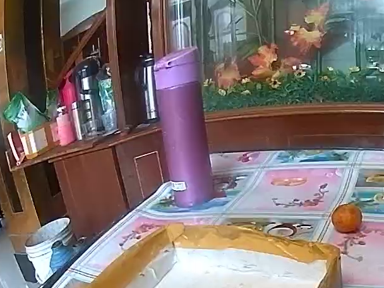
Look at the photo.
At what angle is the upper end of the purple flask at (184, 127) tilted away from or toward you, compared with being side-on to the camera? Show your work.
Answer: Ends: upper (177, 49); lower (196, 205)
Axis, lower to upper (right, down, forward): [-0.18, -0.97, -0.19]
Result: 9° toward
